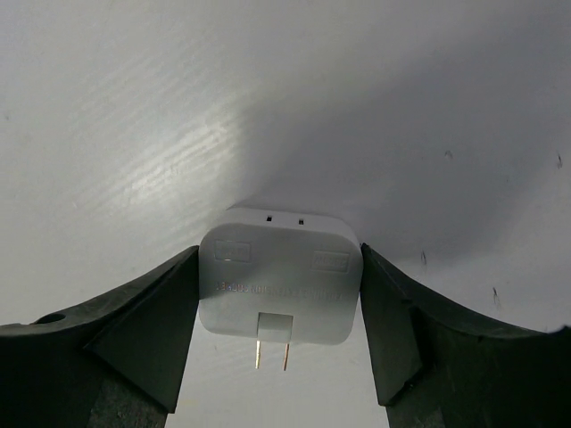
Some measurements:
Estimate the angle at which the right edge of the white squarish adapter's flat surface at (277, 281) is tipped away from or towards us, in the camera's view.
Towards us by 4°.
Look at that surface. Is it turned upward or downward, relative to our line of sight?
Downward.
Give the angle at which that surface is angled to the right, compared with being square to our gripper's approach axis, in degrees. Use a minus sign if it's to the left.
-1
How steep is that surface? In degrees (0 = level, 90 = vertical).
4°.
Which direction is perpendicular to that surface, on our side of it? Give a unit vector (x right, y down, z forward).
(-0.05, 0.34, -0.94)
